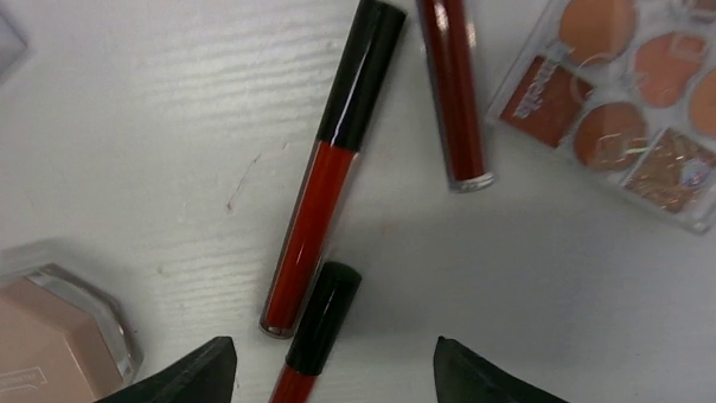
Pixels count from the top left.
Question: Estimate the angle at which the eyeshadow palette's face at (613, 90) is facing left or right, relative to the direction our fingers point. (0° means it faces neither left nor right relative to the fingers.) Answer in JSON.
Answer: {"direction": "left", "degrees": 11}

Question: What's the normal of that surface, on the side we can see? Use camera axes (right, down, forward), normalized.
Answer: x=-0.13, y=0.17, z=-0.98

